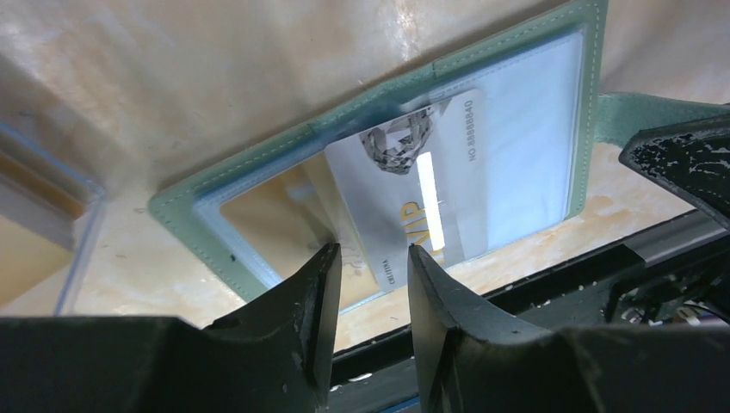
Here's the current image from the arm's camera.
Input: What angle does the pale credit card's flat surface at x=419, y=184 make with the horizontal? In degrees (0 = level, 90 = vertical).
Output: 2°.
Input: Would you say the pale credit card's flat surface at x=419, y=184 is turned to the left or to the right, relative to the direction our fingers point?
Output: Right.
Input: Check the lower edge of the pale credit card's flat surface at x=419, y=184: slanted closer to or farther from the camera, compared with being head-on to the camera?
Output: Farther.
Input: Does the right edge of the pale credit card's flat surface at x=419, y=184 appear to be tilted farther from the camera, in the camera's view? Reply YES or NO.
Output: YES
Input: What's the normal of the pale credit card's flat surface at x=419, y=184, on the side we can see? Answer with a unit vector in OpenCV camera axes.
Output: [0.29, 0.60, -0.75]
